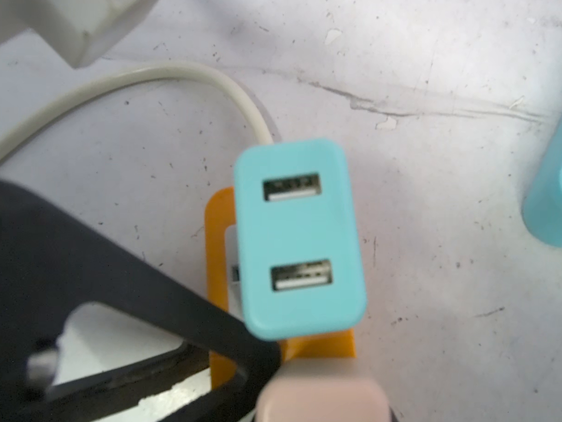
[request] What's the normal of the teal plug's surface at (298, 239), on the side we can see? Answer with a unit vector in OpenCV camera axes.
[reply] [-0.17, -0.33, -0.93]
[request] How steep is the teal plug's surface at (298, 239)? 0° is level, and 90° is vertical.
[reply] 2°.
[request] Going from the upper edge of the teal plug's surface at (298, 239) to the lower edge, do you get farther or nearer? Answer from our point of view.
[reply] Nearer.
